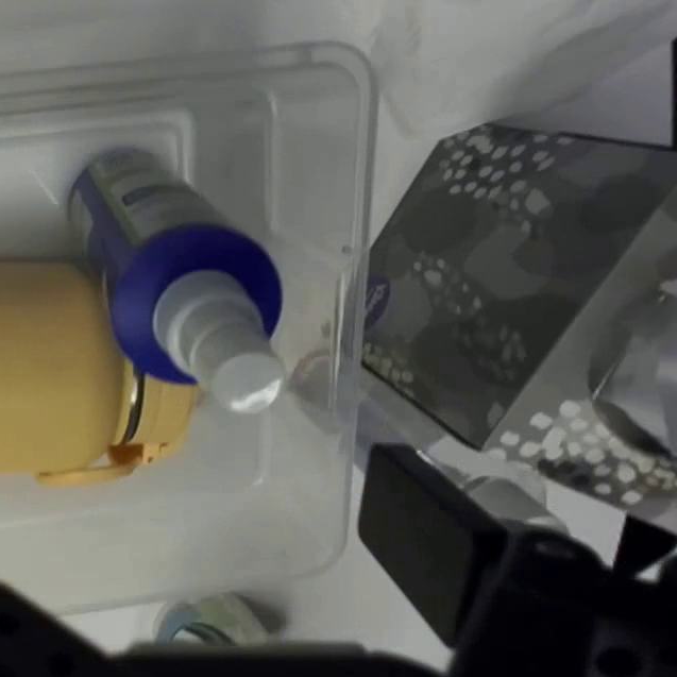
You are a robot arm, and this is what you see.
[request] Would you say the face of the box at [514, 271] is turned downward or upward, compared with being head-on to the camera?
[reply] up
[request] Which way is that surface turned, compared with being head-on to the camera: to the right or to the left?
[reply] left
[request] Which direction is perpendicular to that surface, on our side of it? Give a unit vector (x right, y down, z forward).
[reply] x=-0.75, y=-0.37, z=-0.55
